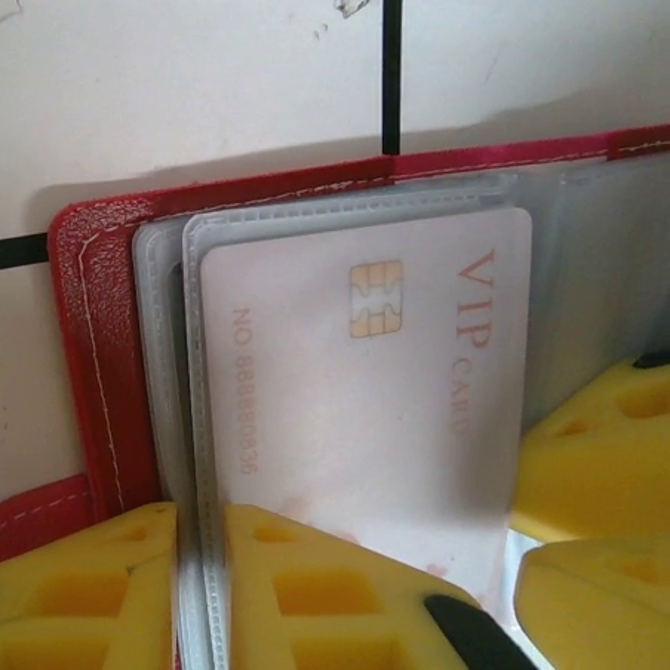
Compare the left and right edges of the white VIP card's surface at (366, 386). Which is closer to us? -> Left
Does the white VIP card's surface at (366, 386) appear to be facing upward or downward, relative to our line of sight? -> Down
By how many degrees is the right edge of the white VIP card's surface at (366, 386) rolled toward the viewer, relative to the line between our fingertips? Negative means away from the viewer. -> -17
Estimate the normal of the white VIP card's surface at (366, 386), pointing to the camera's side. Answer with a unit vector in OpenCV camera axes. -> x=0.49, y=0.27, z=-0.83
